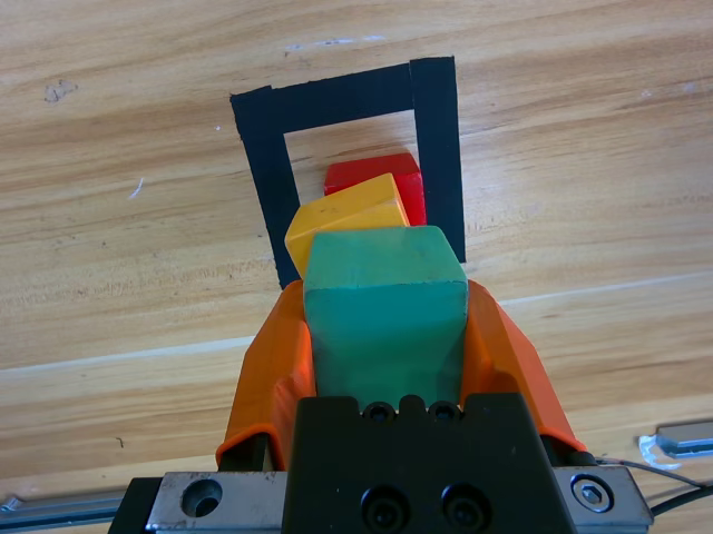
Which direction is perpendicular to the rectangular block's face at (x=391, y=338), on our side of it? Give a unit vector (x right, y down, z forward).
[0.01, 0.39, -0.92]
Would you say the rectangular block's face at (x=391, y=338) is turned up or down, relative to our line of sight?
Down.
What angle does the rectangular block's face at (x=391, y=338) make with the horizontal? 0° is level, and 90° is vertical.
3°.
